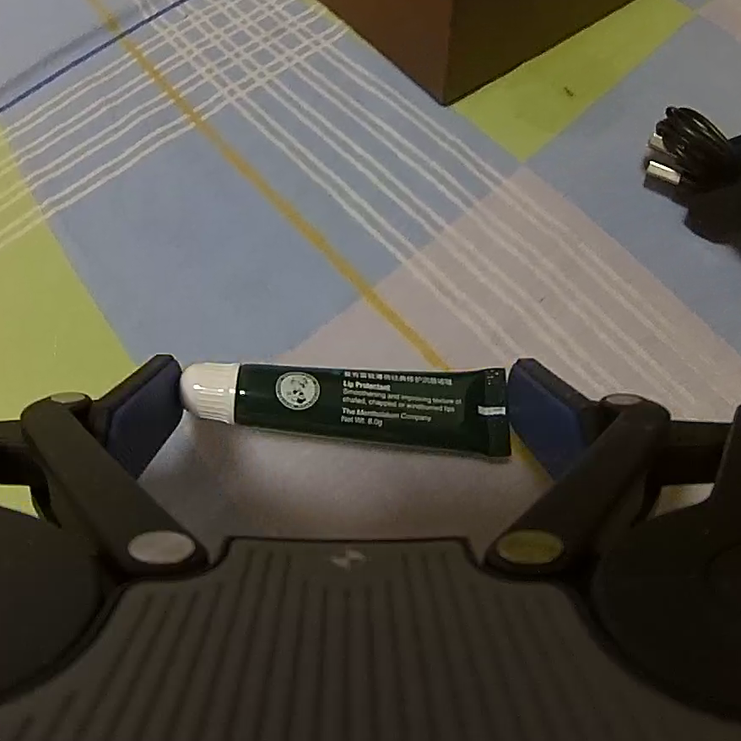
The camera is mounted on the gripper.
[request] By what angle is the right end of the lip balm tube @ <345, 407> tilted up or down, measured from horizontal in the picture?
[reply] down by 6°
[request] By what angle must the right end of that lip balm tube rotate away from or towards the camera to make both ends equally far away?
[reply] turn it towards the camera by 2°
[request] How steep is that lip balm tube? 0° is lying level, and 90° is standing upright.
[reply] 5°
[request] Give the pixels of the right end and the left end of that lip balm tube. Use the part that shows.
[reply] <513, 421> and <178, 384>
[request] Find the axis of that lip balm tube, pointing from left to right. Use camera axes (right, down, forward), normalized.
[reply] x=0.99, y=0.11, z=0.06
